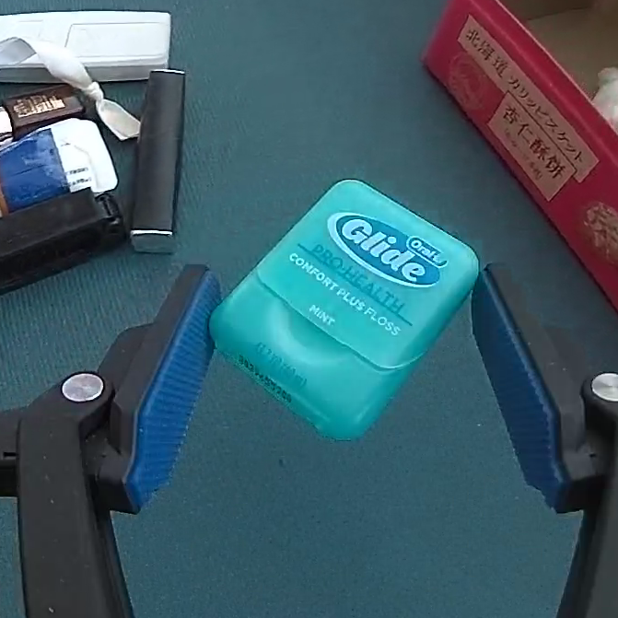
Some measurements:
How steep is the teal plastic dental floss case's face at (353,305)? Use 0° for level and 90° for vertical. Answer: 10 deg
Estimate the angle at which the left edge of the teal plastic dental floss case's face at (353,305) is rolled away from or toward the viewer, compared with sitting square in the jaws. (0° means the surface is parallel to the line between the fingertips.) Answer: 1 deg away
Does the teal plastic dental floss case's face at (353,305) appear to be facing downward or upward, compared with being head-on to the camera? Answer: up
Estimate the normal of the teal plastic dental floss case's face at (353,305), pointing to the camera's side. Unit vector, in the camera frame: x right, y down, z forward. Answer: (-0.05, -0.36, -0.93)
